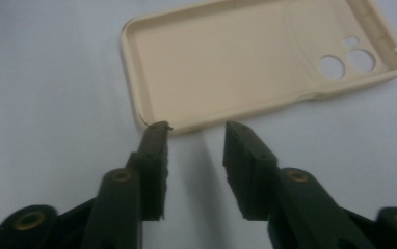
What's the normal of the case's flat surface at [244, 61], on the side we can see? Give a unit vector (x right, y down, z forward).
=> (0.08, -0.27, -0.96)
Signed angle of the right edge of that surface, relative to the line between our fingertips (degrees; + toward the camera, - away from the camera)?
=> 1
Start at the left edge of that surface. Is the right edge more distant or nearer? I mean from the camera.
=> More distant
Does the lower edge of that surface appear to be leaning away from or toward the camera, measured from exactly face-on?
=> Toward
